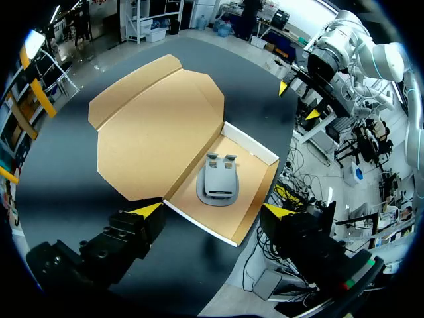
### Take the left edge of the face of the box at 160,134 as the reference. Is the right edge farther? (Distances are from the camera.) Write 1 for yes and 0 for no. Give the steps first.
Normal (right, down, forward): x=0.63, y=-0.03, z=-0.77
Result: 1

